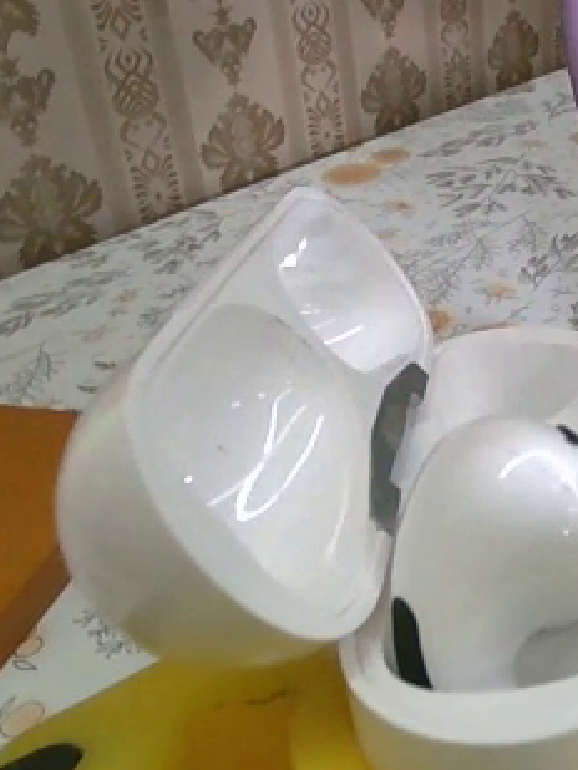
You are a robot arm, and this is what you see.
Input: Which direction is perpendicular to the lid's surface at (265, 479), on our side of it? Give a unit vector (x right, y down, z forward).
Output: [0.60, -0.47, -0.65]
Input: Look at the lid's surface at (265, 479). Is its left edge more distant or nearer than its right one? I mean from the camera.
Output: Nearer
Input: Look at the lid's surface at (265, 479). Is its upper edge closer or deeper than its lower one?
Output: Deeper
